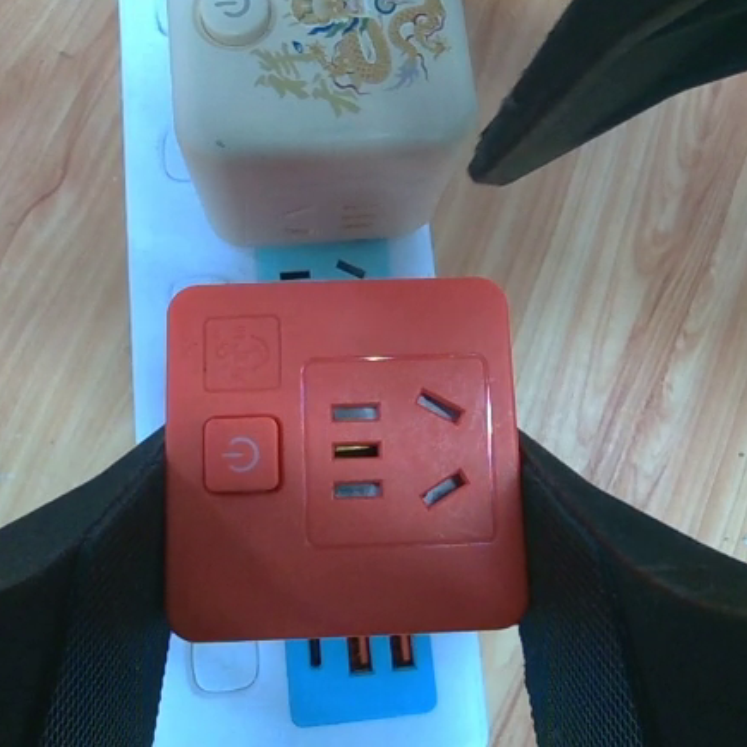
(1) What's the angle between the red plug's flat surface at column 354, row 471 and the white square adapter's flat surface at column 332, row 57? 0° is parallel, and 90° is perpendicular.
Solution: 4°
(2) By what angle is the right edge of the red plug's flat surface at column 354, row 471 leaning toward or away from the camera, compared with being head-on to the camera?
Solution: 2° away
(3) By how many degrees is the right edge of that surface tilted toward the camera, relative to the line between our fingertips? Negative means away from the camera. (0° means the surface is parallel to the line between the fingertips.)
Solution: -2
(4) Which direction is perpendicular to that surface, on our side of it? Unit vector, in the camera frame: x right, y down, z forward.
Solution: [0.05, -0.10, -0.99]
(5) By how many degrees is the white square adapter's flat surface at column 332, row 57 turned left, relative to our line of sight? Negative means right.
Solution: -3
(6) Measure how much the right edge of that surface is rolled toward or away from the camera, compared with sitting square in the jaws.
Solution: 5° away
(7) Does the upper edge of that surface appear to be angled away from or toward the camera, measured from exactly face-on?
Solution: away
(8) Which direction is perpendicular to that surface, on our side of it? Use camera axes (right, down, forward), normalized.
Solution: [0.10, -0.14, -0.99]
